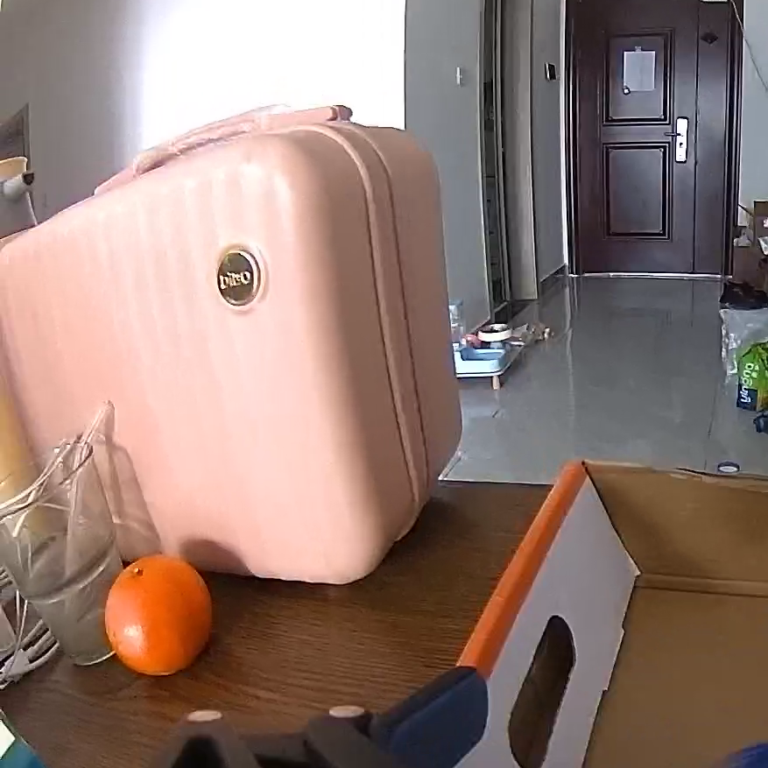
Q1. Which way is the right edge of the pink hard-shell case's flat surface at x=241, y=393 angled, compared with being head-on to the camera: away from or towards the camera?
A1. Towards.

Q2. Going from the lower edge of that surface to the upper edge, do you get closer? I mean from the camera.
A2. Yes.

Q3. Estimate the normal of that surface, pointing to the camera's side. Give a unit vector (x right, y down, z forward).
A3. [-0.40, 0.39, -0.83]

